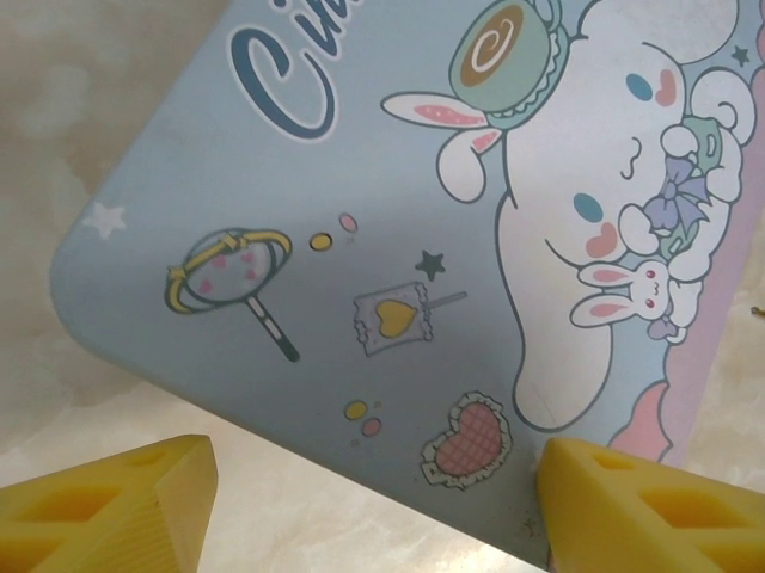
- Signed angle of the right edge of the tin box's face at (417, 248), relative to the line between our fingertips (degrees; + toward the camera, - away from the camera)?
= -18
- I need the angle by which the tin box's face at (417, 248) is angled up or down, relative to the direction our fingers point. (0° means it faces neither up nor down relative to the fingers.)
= 29° up
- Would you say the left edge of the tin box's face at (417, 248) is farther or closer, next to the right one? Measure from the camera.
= Closer
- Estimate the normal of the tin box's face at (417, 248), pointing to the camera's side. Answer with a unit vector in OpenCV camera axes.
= x=0.31, y=-0.06, z=-0.95
